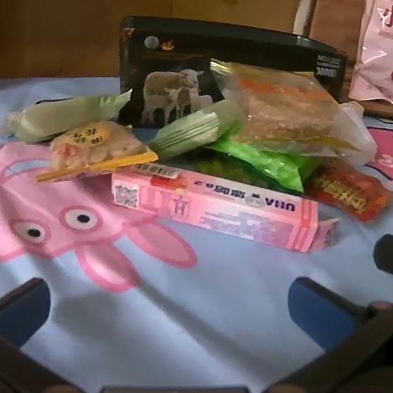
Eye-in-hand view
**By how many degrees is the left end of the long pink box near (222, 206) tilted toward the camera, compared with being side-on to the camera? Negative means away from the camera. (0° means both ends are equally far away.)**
-3

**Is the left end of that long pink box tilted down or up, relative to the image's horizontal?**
Up.

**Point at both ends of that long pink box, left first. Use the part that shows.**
(111, 177) and (332, 236)

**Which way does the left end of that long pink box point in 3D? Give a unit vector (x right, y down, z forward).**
(-0.96, -0.26, 0.12)

